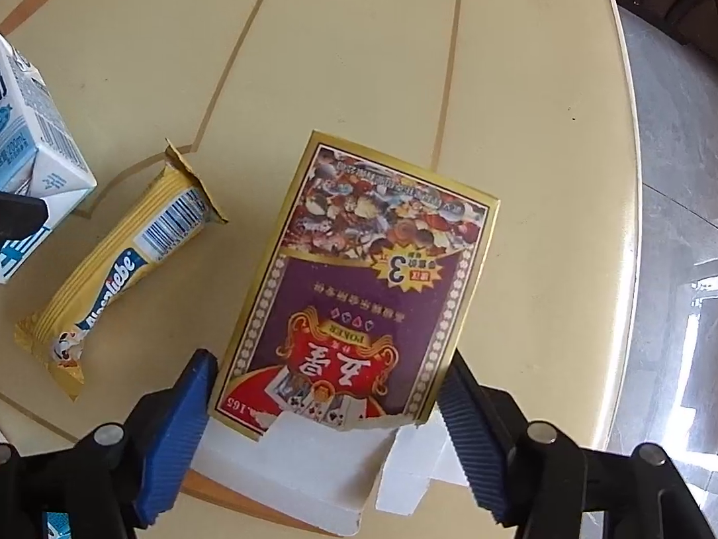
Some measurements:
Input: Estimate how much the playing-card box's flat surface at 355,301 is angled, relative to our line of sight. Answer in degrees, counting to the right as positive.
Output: 0
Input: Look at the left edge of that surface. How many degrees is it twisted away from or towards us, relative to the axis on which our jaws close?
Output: away from us by 4 degrees
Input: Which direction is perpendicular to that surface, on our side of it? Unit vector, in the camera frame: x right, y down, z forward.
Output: (0.01, -0.06, -1.00)
